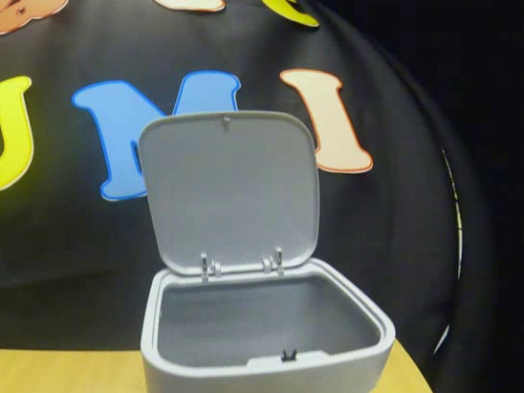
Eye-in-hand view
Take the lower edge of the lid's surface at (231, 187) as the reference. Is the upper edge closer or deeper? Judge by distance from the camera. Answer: closer
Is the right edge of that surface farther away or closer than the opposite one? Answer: farther away
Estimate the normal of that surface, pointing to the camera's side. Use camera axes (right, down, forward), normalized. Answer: (0.29, 0.18, -0.94)
